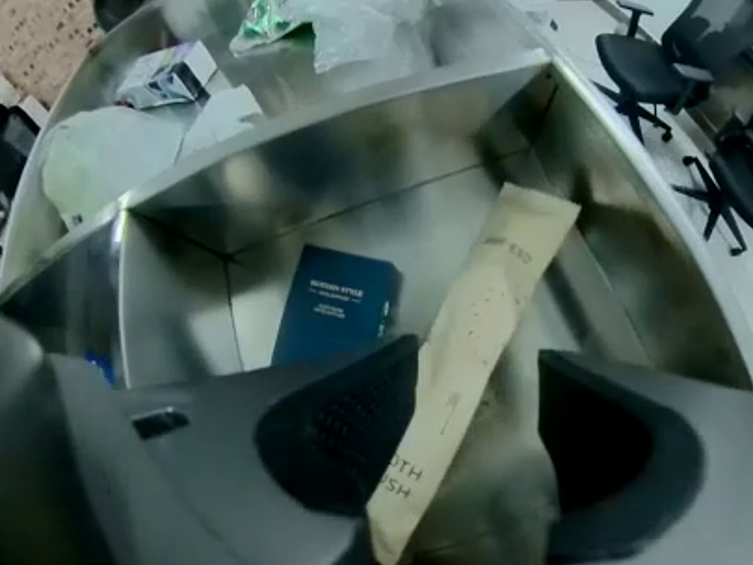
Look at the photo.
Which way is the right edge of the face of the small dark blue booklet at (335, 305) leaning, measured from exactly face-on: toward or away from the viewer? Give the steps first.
Normal (right, down, forward): (-0.21, -0.18, -0.96)
Result: Toward the viewer
